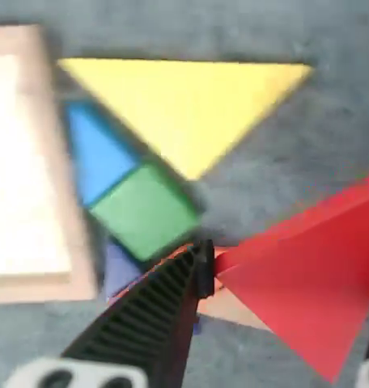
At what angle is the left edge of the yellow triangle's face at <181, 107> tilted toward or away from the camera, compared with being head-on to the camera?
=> 8° away
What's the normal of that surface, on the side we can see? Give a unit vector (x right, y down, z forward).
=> (-0.14, 0.34, -0.93)
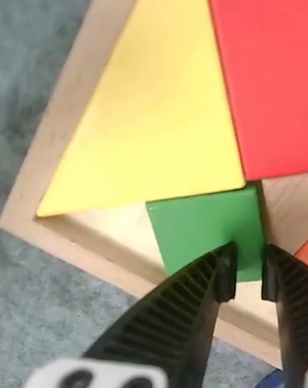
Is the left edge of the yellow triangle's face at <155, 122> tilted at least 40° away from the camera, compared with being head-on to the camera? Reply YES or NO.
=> NO
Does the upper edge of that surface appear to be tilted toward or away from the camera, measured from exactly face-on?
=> toward
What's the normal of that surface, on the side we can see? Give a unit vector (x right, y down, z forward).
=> (-0.29, 0.44, -0.85)
